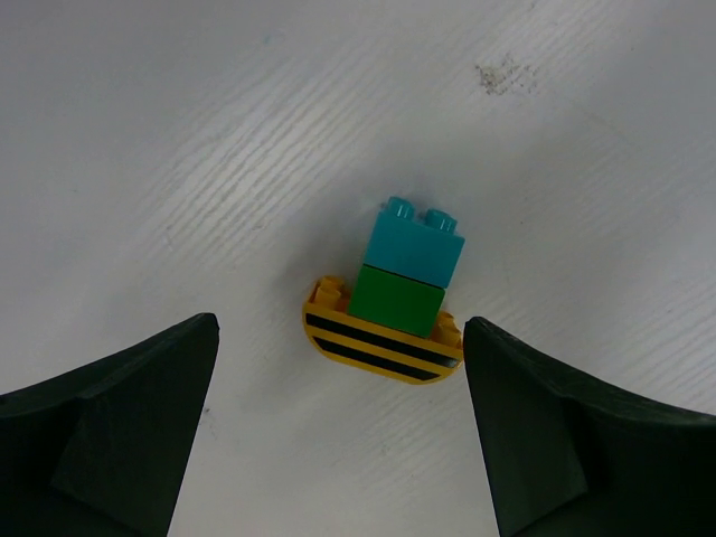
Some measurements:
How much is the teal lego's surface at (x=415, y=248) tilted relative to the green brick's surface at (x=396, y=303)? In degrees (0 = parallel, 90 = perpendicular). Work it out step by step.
Normal (right, down, forward): (-0.05, 0.24, -0.97)
Other normal: (-0.05, 0.23, -0.97)
Result: 1 degree

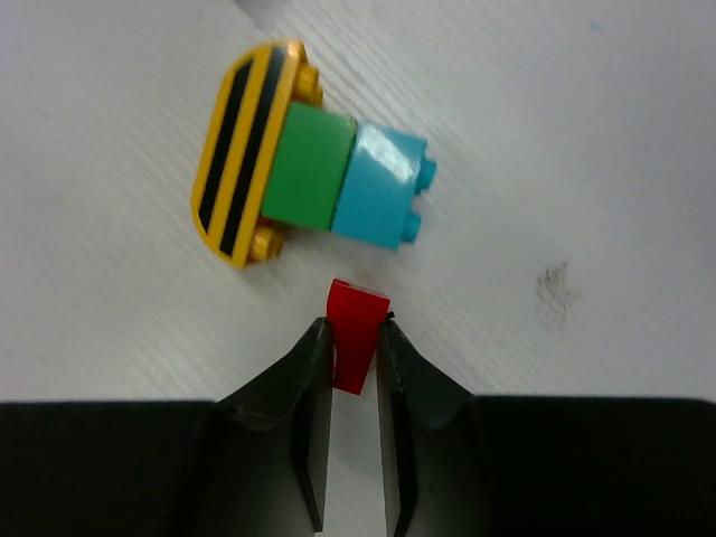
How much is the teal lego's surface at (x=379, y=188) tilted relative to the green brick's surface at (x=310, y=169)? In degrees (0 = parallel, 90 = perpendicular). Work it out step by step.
Normal (right, down, forward): (0.03, 0.07, -1.00)
Other normal: (0.01, 0.06, -1.00)
Result: 1 degree

